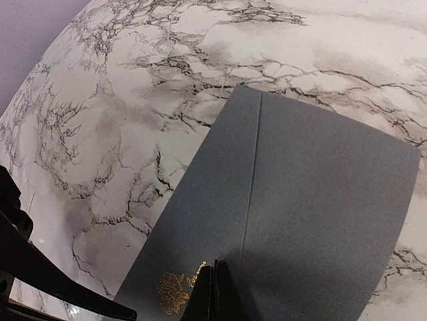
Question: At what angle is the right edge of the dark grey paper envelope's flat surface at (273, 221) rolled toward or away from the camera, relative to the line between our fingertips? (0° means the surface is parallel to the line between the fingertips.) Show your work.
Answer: Normal (right, down, forward): (-0.37, -0.36, -0.85)
Line between the fingertips: (1.00, -0.01, 0.02)
Result: 23° toward the camera

